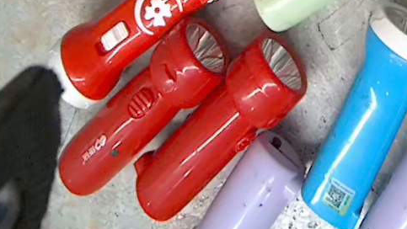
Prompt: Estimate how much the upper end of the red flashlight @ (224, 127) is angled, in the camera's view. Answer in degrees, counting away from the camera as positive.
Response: -32

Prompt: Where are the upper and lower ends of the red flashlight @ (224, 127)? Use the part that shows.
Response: (294, 55) and (142, 208)

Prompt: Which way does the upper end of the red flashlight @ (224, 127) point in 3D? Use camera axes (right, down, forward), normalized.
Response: x=0.65, y=-0.54, z=-0.53

